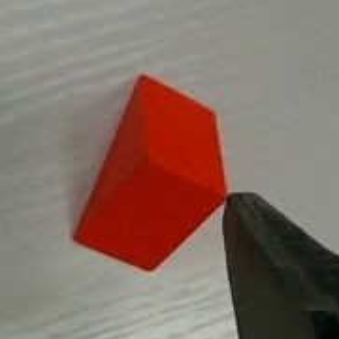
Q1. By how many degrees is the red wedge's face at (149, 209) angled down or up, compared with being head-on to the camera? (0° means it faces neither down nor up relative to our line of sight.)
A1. Down by 44°.

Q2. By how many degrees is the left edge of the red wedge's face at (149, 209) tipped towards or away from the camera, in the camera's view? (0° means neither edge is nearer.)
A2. Towards the camera by 4°.

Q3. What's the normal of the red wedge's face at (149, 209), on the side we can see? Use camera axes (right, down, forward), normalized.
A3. x=0.07, y=0.66, z=-0.75

